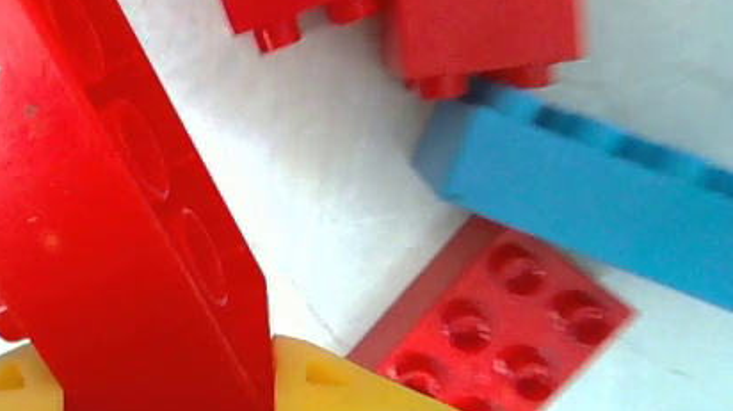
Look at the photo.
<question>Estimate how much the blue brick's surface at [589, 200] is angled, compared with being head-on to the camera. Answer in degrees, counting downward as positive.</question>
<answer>15</answer>
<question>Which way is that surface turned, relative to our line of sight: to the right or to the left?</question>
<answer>right</answer>
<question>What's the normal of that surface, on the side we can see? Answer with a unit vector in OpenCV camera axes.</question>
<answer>[0.10, 0.25, -0.96]</answer>
